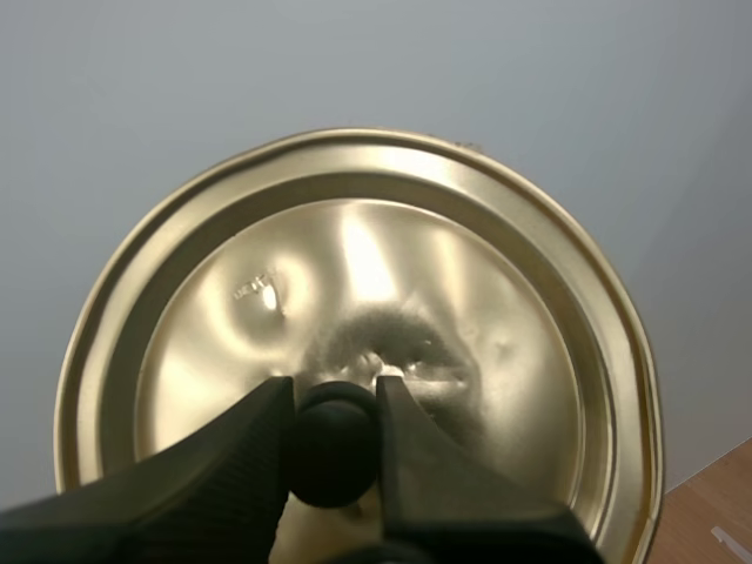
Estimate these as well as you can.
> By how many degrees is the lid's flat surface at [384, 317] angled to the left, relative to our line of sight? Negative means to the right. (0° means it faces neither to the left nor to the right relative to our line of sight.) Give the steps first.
Normal (right, down, forward): [-0.10, -0.06, -0.99]
Result: 5
